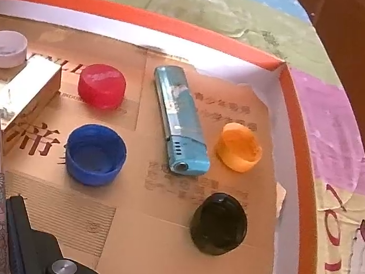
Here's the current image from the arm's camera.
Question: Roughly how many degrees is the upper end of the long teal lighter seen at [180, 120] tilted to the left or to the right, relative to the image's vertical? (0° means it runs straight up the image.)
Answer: 12 degrees to the left

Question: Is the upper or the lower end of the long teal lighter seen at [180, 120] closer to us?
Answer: the lower end

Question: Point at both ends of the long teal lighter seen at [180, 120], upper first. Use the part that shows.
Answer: [166, 63] and [191, 177]

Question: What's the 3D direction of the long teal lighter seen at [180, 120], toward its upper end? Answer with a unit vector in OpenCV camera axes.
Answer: [-0.16, -0.76, 0.63]

